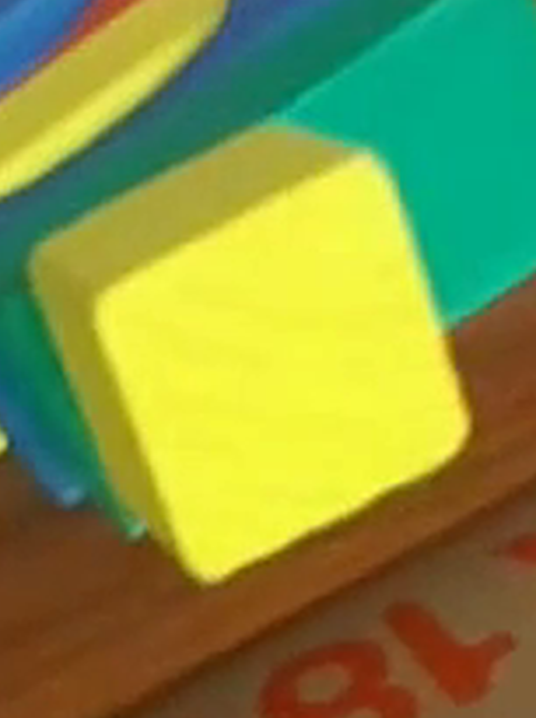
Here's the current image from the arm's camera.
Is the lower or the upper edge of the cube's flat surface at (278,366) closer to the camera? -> the upper edge
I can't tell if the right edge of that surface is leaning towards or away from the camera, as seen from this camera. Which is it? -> away from the camera
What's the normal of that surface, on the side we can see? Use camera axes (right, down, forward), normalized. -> (0.33, 0.35, -0.88)
